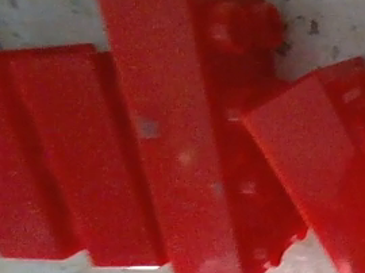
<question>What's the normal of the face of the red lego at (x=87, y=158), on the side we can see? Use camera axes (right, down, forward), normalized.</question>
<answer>(-0.51, 0.22, -0.83)</answer>
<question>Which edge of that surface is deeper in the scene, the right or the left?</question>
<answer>The left edge.</answer>
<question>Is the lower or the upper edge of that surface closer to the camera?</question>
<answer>The upper edge.</answer>
